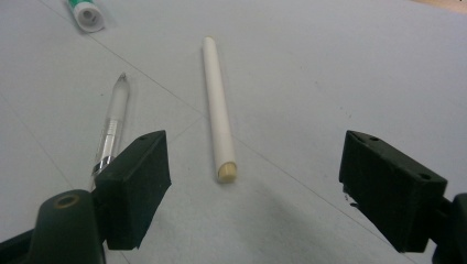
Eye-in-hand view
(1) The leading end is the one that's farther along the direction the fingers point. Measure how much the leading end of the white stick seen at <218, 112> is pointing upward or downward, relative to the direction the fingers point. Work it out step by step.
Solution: Ends: upper <208, 37>; lower <227, 183>
Axis, lower to upper (right, down, forward): [-0.14, -0.76, 0.63]
Fingers: [-0.01, -0.31, 0.95]
Result: Upward by 32°
